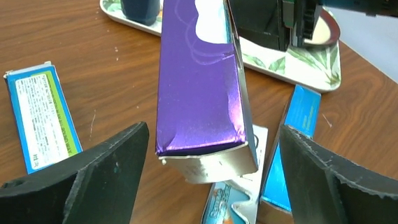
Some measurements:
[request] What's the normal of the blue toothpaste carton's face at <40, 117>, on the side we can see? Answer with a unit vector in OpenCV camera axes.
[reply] (0.12, -0.60, -0.79)
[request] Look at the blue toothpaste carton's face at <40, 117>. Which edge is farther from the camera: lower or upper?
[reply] Upper.
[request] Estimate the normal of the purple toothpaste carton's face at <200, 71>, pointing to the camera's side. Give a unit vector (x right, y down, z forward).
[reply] (-0.26, -0.44, -0.86)
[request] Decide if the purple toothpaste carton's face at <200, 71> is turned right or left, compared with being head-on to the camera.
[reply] Left.
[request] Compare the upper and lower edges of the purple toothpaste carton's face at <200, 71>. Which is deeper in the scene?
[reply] Upper.
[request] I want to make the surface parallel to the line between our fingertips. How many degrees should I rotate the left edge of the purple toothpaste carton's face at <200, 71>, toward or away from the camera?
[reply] Turn it 11 degrees toward the camera.
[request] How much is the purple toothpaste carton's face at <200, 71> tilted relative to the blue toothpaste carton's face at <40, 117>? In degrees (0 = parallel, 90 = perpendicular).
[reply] 24 degrees.
